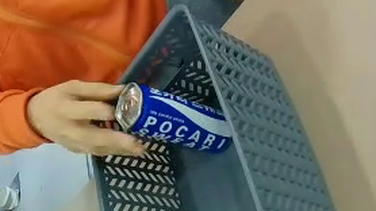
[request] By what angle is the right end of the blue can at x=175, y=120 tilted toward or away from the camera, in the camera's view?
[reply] 35 degrees away from the camera
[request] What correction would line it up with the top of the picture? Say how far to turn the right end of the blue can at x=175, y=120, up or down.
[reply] Turn it 17 degrees up
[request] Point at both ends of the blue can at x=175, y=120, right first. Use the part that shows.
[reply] x=232, y=139 and x=117, y=103
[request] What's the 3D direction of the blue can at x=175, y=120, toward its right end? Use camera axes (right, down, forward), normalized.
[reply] [0.77, 0.25, 0.58]
